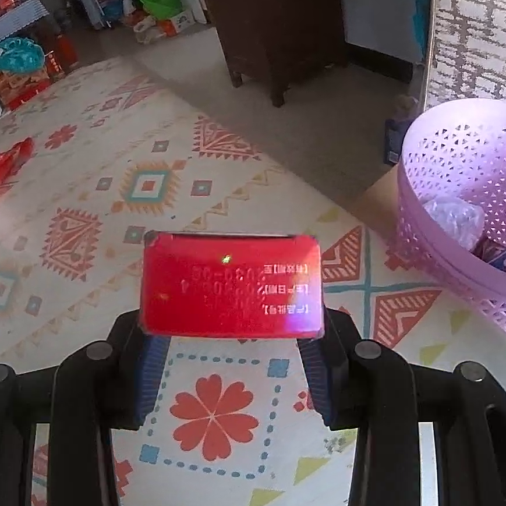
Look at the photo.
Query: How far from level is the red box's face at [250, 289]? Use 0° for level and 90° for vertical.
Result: 37°
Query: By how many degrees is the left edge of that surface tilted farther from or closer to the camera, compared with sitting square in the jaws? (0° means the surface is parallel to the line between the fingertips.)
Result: closer by 4°
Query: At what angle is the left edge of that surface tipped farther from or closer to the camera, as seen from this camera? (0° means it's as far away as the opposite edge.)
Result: closer by 8°
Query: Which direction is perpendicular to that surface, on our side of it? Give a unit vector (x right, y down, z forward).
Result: (0.14, -0.03, -0.99)
